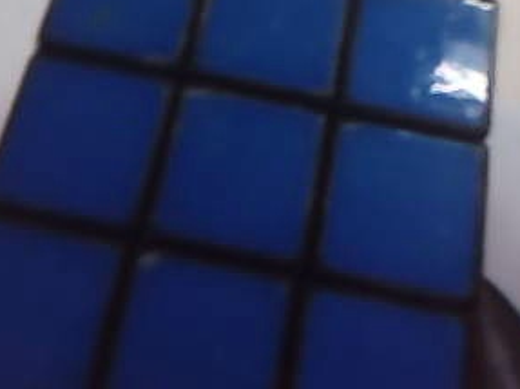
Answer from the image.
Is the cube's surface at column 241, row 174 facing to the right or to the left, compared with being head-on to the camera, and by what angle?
1° to the left

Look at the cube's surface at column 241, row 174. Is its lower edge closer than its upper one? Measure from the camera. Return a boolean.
true

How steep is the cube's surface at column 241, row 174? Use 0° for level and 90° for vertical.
2°

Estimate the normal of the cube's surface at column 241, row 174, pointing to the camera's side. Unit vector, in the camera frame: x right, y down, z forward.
x=0.01, y=-0.13, z=-0.99

